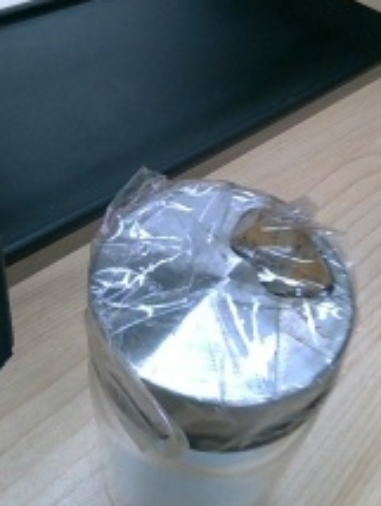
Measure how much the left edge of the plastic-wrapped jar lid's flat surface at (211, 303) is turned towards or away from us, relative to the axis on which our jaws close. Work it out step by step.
Normal (right, down, forward): x=0.07, y=-0.52, z=-0.85
Line between the fingertips: x=1.00, y=0.00, z=0.01
Result: 4 degrees towards
